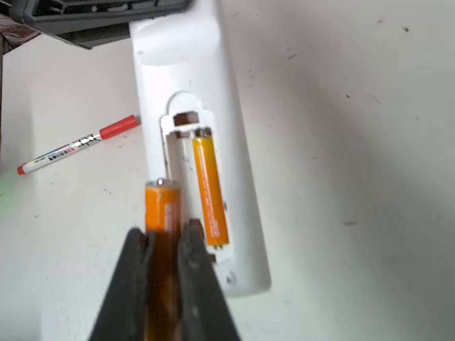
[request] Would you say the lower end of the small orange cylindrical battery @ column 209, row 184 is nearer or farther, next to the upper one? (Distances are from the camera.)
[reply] Farther.
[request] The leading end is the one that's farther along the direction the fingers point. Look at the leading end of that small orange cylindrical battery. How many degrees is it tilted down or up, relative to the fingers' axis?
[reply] 50 deg up.
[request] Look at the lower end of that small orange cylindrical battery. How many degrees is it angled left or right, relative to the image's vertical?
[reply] 9 deg right.
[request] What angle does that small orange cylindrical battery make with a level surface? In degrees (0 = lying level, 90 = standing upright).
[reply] 35 deg.
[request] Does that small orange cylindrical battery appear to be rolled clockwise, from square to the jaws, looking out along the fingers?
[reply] No.
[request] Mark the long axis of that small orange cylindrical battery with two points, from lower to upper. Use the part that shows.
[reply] column 219, row 246 and column 200, row 128
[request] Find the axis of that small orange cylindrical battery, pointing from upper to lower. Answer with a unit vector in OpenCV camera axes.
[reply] x=0.16, y=0.98, z=0.11
